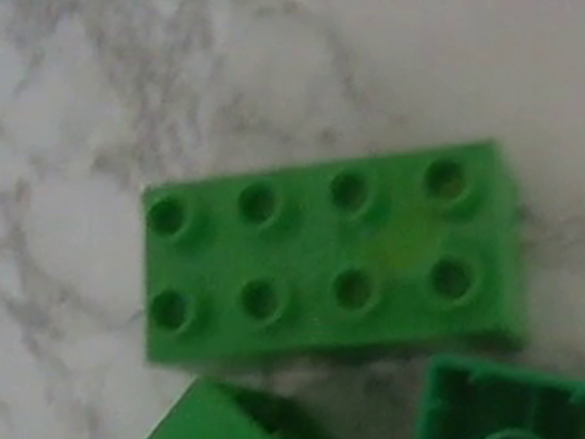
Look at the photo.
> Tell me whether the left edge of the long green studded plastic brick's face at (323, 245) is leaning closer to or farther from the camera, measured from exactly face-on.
farther from the camera
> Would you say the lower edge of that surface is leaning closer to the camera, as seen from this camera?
yes
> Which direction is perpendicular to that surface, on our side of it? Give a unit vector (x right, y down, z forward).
x=-0.40, y=-0.27, z=-0.88
